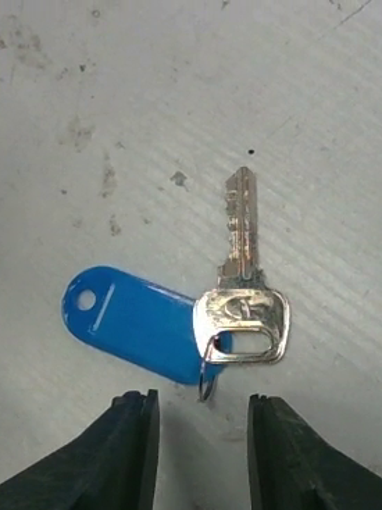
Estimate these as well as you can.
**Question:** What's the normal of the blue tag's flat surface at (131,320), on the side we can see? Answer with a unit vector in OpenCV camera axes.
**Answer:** x=-0.22, y=-0.24, z=-0.95

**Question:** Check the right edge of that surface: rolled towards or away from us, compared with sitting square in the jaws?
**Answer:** Towards

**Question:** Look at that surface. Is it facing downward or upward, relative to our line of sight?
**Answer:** Up

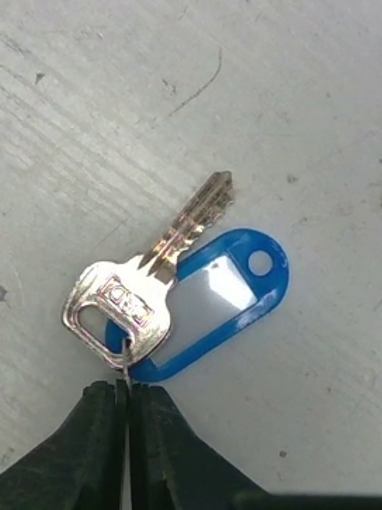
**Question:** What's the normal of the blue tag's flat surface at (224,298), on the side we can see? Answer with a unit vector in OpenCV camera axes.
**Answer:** x=0.11, y=0.00, z=-0.99

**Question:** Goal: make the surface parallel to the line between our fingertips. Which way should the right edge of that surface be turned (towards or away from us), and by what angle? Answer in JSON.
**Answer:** {"turn": "towards", "degrees": 1}

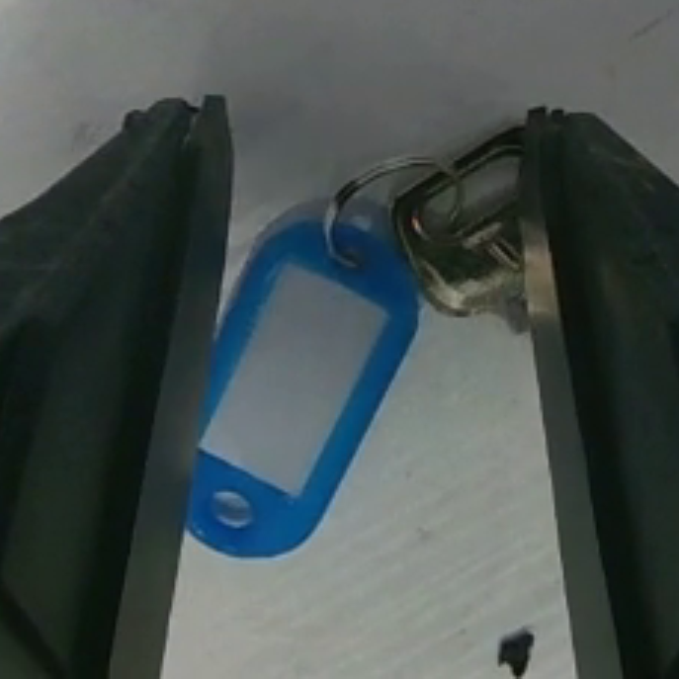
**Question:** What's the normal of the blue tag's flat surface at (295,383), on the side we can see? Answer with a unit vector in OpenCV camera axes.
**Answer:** x=-0.02, y=0.50, z=-0.87

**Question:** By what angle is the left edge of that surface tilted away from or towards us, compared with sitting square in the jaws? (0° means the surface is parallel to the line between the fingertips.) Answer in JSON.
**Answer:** {"direction": "towards", "degrees": 1}

